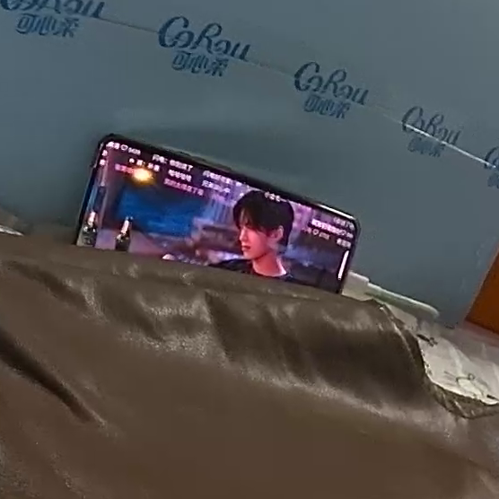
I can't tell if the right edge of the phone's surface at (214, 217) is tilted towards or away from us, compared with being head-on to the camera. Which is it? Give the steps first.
Normal (right, down, forward): x=0.34, y=0.02, z=-0.94
Result: Away
